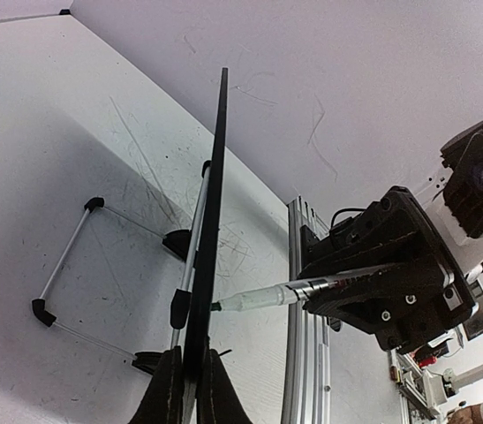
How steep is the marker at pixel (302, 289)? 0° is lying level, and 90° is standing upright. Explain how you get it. Ends: right (392, 263); left (211, 309)
Axis, left to right (right, down, forward): [0.91, -0.08, 0.40]
Up: [0.71, -0.53, -0.46]
Result: 30 degrees
